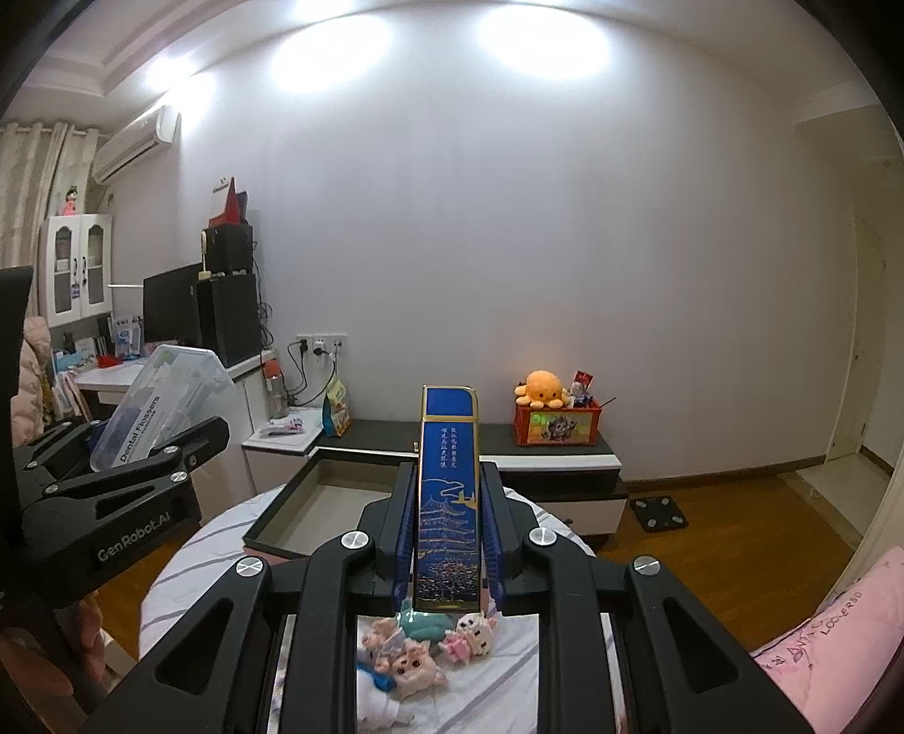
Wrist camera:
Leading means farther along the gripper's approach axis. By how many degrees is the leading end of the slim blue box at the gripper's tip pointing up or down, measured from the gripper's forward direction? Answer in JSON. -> {"direction": "up", "degrees": 39}
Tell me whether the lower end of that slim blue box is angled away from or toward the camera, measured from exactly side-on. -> Toward.
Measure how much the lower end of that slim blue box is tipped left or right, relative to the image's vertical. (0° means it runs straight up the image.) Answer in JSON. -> {"direction": "left", "degrees": 2}
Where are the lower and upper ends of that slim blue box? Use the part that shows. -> (444, 612) and (451, 386)
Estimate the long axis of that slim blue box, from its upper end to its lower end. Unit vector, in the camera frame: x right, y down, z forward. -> x=-0.02, y=0.77, z=-0.64
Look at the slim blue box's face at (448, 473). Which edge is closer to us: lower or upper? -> Lower.
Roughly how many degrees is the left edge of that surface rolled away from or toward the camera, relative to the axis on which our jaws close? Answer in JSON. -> {"direction": "toward", "degrees": 3}
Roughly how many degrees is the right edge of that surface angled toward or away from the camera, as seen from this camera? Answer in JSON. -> {"direction": "away", "degrees": 4}
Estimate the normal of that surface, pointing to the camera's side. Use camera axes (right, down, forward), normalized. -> x=0.07, y=-0.66, z=-0.75
